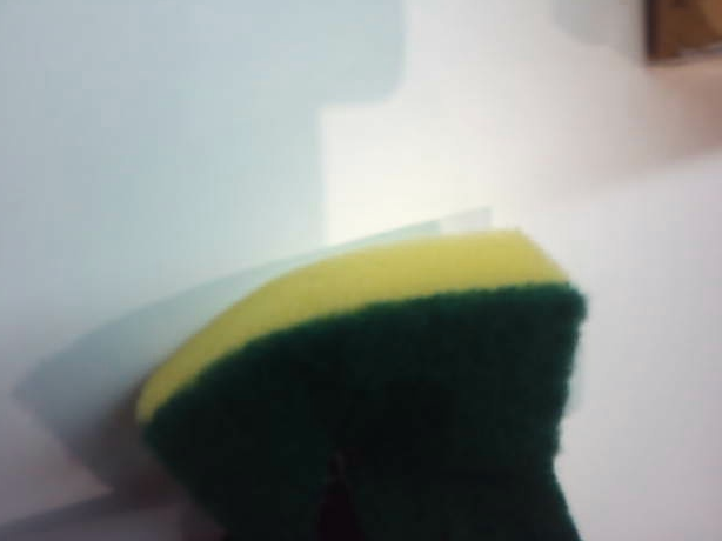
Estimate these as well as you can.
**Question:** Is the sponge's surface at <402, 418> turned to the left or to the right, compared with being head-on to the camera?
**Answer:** right

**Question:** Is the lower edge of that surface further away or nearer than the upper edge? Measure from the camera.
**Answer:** further away

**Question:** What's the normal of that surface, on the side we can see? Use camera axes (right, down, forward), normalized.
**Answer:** [0.38, 0.18, -0.91]

